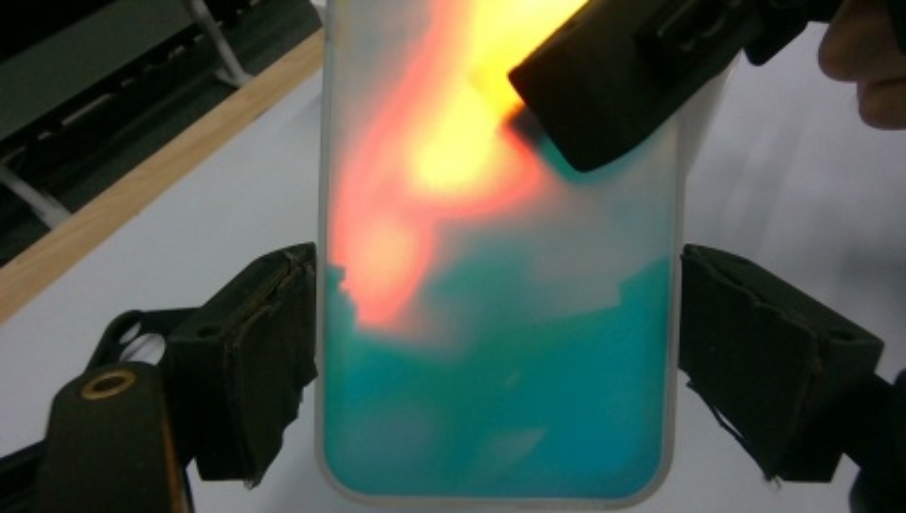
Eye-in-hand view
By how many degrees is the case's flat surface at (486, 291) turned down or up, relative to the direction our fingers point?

Up by 20°.

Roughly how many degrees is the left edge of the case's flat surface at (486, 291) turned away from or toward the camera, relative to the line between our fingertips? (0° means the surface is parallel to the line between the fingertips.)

Away from the camera by 1°.

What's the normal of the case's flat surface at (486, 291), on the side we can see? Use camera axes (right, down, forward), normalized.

[-0.01, -0.04, -1.00]

